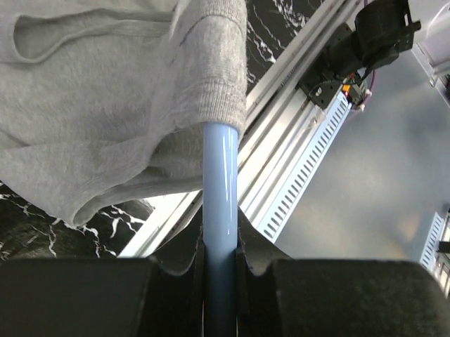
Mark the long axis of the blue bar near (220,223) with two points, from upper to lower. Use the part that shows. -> (219,123) and (221,336)
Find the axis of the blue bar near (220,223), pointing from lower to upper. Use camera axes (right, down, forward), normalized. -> (-0.01, -1.00, 0.10)
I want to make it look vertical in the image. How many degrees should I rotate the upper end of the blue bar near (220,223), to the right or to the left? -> 0°.
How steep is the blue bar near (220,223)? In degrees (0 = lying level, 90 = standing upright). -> 2°.
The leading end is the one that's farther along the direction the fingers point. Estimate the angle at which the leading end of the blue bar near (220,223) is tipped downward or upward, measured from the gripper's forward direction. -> 35° up.
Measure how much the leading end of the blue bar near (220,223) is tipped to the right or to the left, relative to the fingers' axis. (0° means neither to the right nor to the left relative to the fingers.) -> 1° left.
